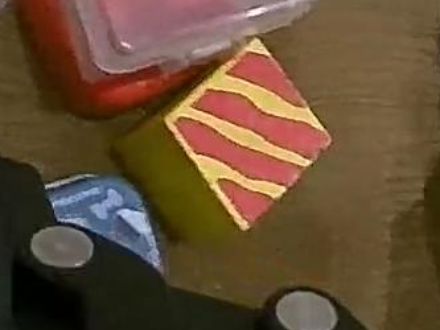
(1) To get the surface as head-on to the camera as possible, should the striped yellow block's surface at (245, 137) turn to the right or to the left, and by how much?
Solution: Turn it 31 deg left.
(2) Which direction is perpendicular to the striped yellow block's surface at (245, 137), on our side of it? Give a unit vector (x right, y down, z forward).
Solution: x=0.48, y=-0.15, z=-0.86
